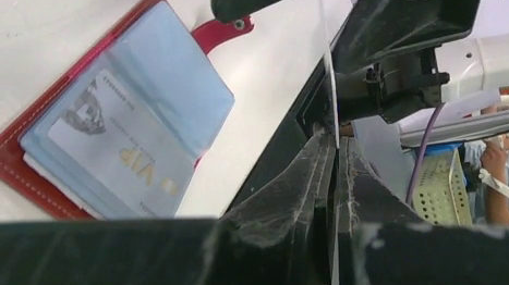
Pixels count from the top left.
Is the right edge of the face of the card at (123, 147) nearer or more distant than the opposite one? More distant.
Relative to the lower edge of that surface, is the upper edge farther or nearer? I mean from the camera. Farther.
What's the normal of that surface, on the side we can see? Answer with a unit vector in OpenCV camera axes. x=0.83, y=-0.20, z=-0.51
